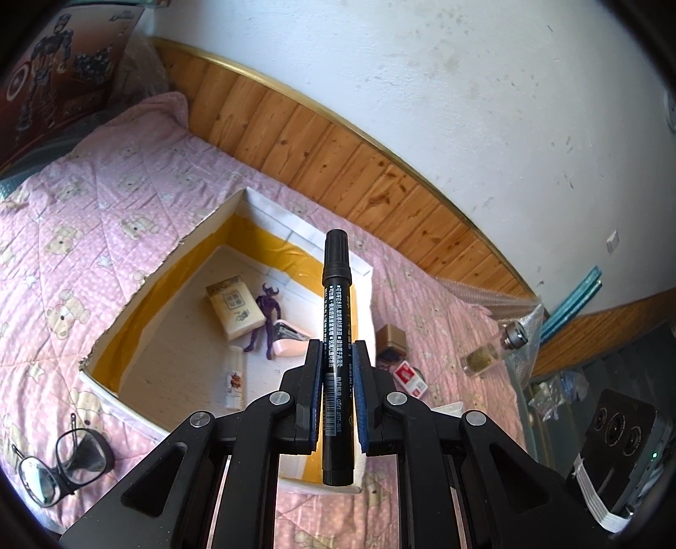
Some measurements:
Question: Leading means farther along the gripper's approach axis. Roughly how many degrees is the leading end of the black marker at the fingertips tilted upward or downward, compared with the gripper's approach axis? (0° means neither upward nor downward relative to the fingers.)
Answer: Upward by 45°

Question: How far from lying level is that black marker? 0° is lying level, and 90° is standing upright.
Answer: 13°

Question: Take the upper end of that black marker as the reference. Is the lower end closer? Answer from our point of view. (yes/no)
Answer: Yes

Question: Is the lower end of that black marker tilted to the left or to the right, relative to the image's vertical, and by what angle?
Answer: To the right by 1°

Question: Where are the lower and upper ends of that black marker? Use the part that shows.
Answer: (338, 485) and (335, 229)

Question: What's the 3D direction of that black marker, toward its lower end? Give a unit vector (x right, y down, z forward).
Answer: (0.01, 0.85, -0.52)

